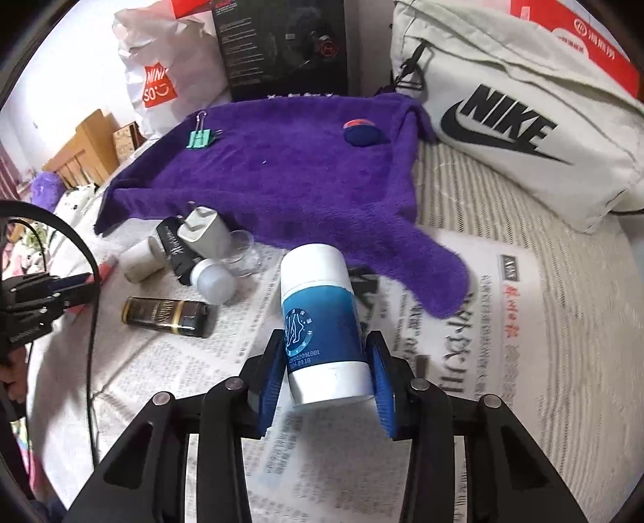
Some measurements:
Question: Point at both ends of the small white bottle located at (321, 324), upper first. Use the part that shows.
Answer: (312, 243) and (332, 405)

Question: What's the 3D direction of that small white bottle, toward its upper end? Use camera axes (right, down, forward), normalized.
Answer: x=-0.11, y=-0.81, z=0.57

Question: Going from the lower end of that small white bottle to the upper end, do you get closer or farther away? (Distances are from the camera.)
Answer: farther away

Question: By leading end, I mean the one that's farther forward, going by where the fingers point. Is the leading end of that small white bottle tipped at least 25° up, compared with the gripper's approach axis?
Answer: yes

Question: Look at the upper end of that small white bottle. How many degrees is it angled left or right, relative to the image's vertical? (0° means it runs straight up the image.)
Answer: left by 7°

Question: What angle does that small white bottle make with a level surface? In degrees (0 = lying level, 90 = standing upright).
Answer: 3°

